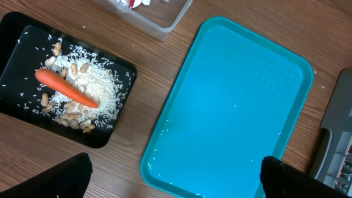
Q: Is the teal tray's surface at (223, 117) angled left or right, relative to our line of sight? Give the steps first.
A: Normal (right, down, forward): [0.10, 0.01, -0.99]
Result: Right
